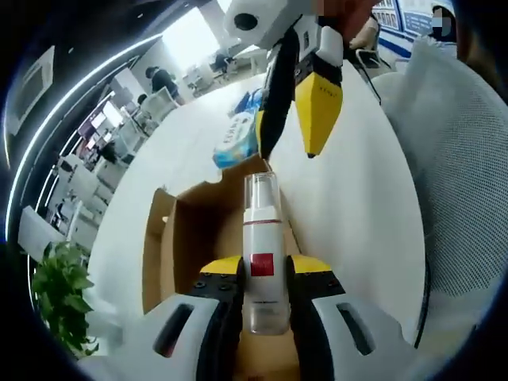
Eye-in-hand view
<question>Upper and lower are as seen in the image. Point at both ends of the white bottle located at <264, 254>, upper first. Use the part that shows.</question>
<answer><260, 172> and <268, 335></answer>
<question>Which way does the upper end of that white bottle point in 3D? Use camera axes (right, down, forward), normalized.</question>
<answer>x=-0.02, y=-0.86, z=0.50</answer>
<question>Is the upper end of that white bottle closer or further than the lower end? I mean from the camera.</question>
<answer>Further.</answer>
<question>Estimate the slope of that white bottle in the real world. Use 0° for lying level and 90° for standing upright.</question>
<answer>5°.</answer>
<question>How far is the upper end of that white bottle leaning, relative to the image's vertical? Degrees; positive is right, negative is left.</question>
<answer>-3</answer>
